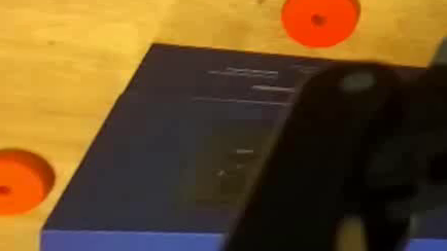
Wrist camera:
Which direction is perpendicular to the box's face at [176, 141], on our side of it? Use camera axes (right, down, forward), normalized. (0.03, -0.77, -0.64)
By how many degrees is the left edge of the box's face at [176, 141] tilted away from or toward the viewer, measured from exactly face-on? 0°.
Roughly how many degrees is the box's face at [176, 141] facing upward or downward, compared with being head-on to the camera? Upward by 50°.
